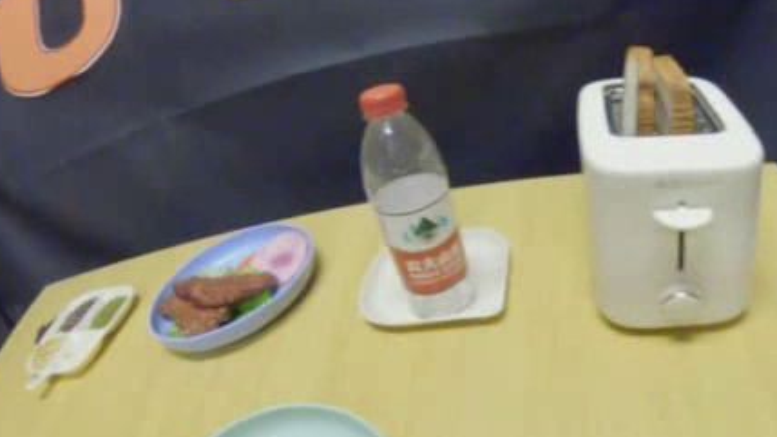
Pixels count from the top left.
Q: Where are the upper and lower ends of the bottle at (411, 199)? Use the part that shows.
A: (378, 85) and (449, 315)
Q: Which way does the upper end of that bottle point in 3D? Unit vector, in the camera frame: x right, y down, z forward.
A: (-0.29, -0.88, -0.38)
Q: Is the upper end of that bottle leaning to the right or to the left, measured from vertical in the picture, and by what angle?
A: left by 17°
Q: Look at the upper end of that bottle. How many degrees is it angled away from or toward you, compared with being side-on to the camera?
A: toward by 22°
